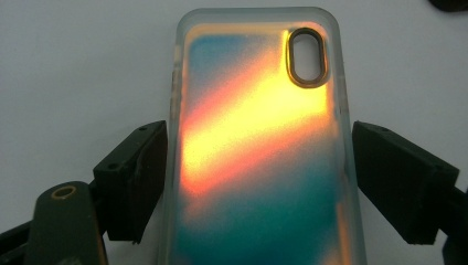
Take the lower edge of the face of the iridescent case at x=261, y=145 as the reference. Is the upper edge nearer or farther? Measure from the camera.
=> Farther.
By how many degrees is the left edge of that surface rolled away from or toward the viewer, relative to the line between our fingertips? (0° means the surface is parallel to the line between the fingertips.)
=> Away by 1°.
